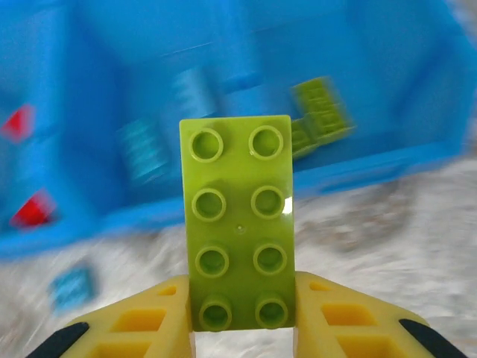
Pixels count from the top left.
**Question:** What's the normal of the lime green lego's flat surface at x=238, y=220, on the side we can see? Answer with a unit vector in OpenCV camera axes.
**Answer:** [0.02, 0.05, -1.00]

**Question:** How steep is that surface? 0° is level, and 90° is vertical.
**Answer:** 23°.

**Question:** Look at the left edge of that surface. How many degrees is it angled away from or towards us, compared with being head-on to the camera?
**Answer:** 1° towards.

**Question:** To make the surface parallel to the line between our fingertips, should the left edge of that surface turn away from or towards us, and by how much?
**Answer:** Turn it 2° away from us.

